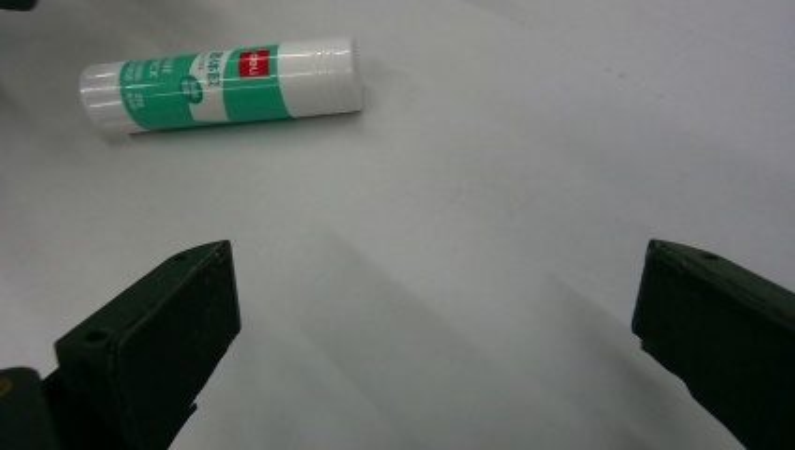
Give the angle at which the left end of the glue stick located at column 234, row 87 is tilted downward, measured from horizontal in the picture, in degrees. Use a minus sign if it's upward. 8
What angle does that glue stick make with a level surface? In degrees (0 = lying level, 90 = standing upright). 1 deg
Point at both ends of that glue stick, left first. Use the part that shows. column 85, row 107 and column 359, row 70
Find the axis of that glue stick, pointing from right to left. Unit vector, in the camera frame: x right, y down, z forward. [-0.99, 0.11, 0.05]
